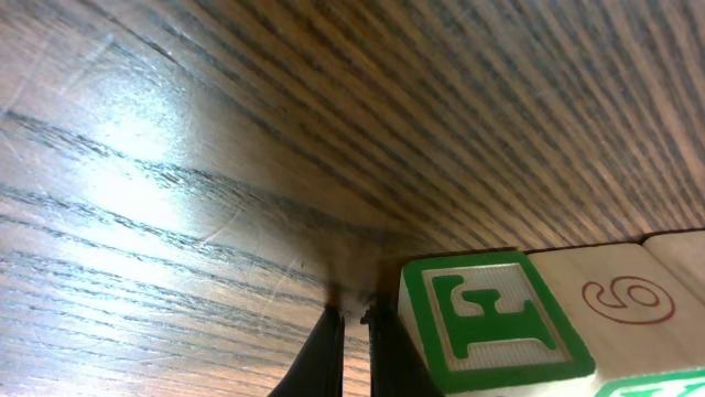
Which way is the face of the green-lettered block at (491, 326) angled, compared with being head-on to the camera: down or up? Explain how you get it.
Normal (right, down, forward): (-0.07, -0.71, -0.70)
Result: Up.

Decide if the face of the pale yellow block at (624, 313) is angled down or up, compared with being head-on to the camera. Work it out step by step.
Normal (right, down, forward): (-0.03, -0.75, -0.66)
Result: Up.

